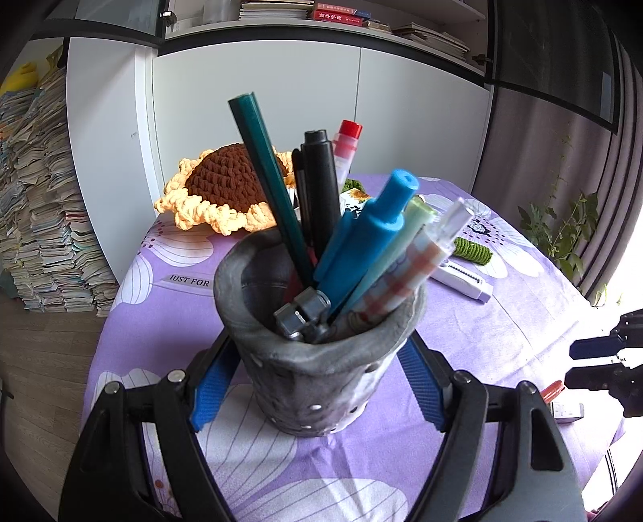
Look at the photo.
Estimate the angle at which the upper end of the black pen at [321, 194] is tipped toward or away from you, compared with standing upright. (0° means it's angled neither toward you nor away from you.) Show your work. Ends: upper [316, 130]; lower [325, 259]
Axis, lower to upper (right, down, forward): (-0.07, -0.88, -0.47)
Up: (0.06, -0.79, -0.61)
Result: 10° away from me.
